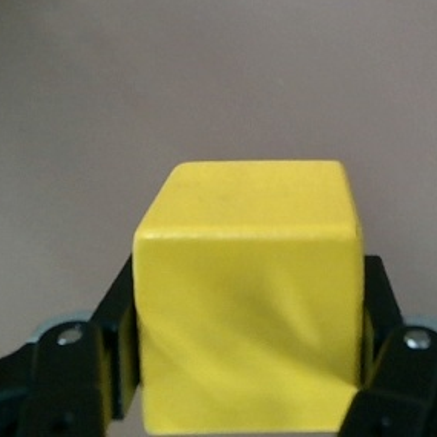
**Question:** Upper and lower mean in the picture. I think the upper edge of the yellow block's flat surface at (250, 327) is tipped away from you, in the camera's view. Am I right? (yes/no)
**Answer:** No.

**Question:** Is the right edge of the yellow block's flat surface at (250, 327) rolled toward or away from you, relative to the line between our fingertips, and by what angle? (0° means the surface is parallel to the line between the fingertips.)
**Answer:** Toward me by 1 degree.

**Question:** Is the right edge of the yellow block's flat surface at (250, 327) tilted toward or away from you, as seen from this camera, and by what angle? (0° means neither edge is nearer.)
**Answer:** Toward me by 6 degrees.

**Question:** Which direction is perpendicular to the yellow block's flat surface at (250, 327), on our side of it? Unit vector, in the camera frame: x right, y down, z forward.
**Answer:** x=-0.14, y=0.31, z=-0.94

